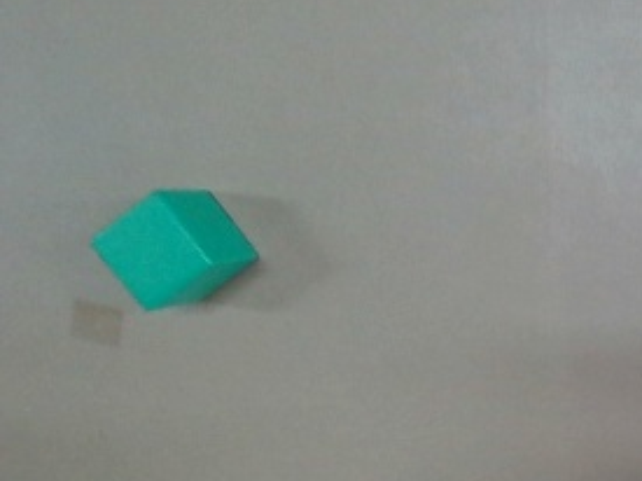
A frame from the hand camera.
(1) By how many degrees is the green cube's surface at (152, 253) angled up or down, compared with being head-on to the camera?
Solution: Down by 7 degrees.
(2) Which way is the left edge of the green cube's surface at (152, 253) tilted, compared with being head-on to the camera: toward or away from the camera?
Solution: Away from the camera.
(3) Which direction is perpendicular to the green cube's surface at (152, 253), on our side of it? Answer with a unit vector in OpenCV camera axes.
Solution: (-0.41, 0.09, -0.91)
